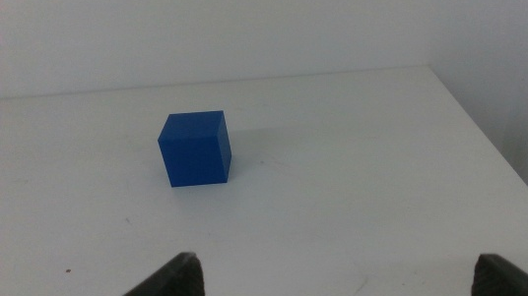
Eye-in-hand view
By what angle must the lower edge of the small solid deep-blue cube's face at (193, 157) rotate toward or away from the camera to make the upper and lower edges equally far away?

Turn it 33° toward the camera.

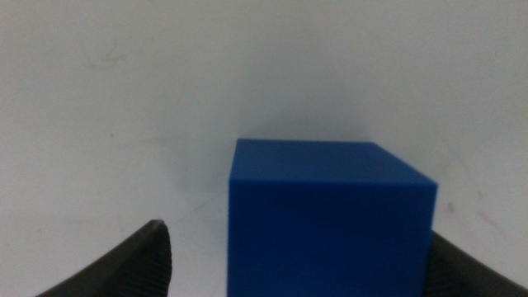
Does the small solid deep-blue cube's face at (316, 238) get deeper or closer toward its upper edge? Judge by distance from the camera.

Closer.

